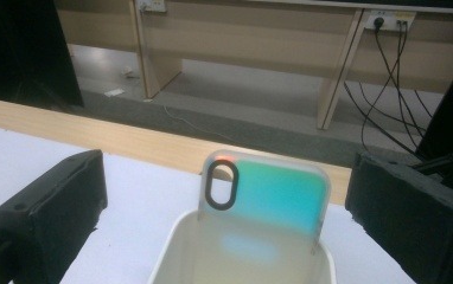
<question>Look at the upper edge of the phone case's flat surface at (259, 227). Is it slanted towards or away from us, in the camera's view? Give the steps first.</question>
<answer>Normal (right, down, forward): [-0.19, 0.42, -0.89]
Result: towards us</answer>
